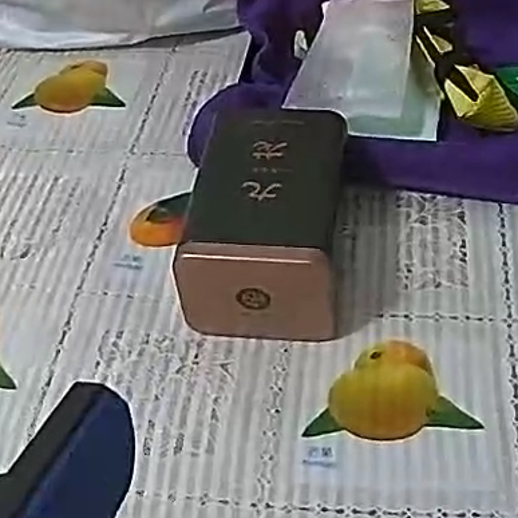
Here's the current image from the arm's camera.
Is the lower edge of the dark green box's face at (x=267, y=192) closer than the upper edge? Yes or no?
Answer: Yes.
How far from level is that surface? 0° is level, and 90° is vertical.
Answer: 0°.
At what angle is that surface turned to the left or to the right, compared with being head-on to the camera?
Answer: Left by 6°.
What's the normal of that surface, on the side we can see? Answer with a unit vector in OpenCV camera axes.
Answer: (-0.09, -0.66, -0.74)
